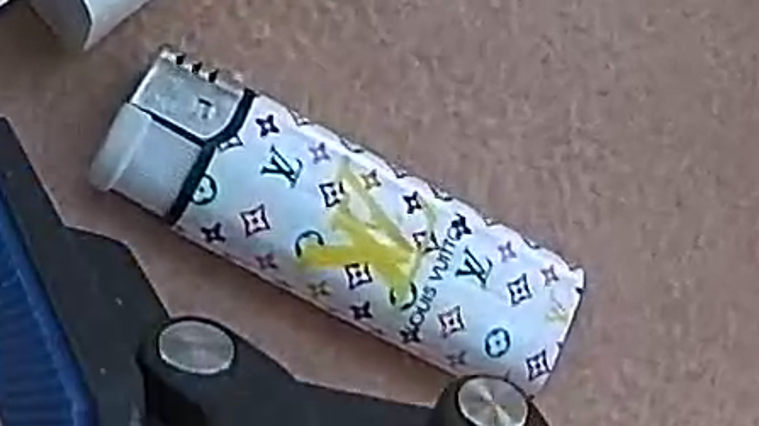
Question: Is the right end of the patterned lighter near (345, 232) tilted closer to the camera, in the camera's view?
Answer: No

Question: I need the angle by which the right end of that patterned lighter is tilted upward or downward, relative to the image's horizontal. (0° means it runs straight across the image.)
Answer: 29 degrees down

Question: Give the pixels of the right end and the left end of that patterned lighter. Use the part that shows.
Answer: (563, 353) and (121, 107)

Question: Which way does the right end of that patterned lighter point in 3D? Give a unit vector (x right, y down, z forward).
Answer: x=0.84, y=0.47, z=0.27

